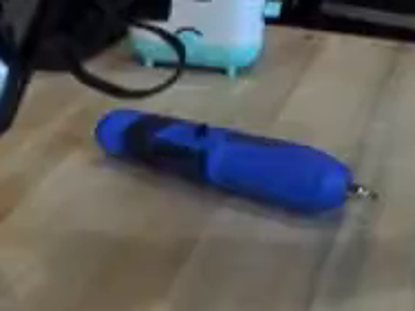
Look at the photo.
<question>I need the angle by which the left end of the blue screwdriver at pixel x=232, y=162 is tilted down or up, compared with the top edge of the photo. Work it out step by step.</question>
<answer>Ends: left x=96, y=127; right x=369, y=196
Result: 14 deg up.</answer>
